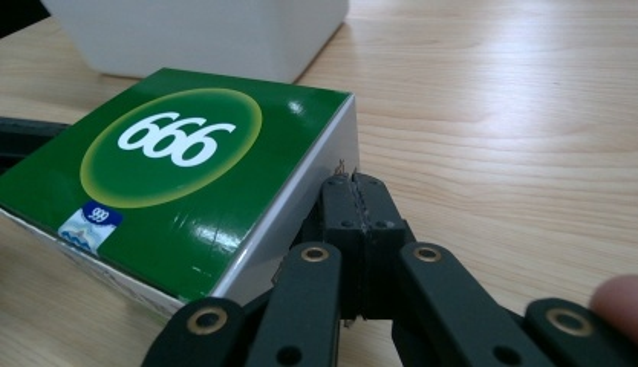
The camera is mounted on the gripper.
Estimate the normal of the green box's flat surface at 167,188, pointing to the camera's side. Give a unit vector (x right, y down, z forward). x=-0.10, y=-0.66, z=-0.74
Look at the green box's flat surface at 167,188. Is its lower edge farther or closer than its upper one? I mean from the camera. closer
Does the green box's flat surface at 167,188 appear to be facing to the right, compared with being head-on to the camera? no
